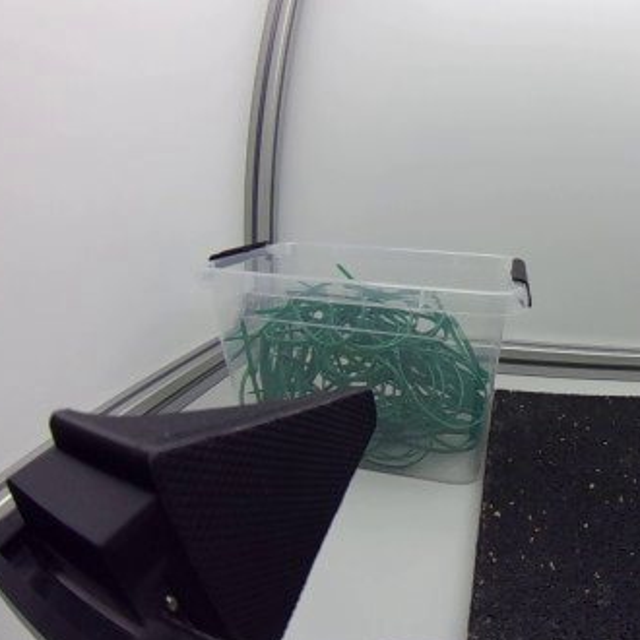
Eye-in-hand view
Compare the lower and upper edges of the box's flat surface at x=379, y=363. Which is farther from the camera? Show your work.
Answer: Normal (right, down, forward): (-0.44, 0.39, -0.81)
Result: Lower.
